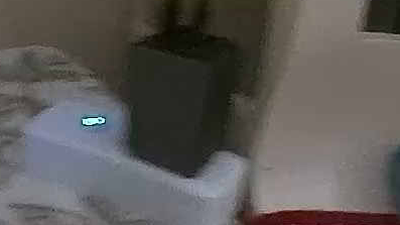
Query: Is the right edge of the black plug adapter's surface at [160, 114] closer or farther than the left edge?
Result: Closer.
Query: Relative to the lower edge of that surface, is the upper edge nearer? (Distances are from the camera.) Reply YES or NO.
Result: YES
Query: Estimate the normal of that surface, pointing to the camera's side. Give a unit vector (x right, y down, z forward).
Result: (-0.39, 0.40, -0.83)
